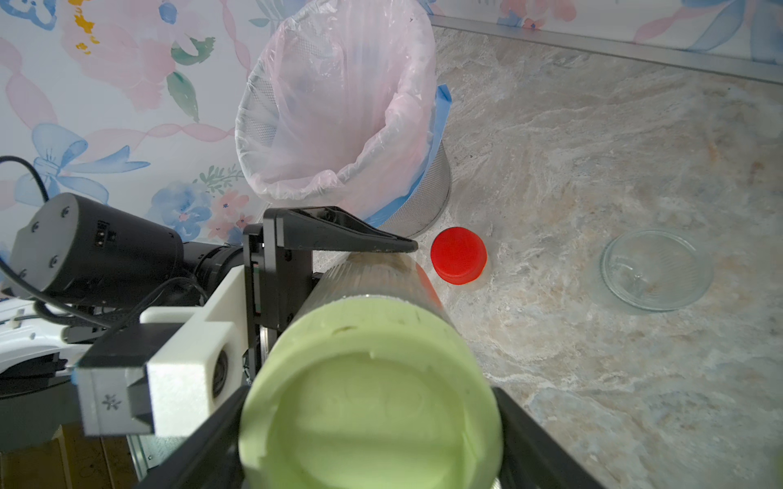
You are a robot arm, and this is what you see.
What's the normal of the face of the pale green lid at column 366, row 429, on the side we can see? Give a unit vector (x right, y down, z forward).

[0.04, 0.18, -0.98]

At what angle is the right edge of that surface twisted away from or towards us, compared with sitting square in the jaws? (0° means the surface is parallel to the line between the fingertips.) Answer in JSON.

{"direction": "towards", "degrees": 1}

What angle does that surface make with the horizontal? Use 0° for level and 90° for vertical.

35 degrees

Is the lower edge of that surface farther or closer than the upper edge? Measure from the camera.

farther

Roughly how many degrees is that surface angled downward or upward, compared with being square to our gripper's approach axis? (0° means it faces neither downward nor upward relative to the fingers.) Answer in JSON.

{"direction": "up", "degrees": 16}

